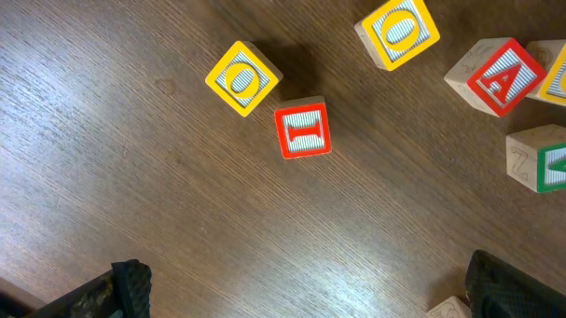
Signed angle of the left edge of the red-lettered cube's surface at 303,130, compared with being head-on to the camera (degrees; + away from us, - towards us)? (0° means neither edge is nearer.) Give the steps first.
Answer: Normal (right, down, forward): [-0.10, 0.33, -0.94]
Result: 2
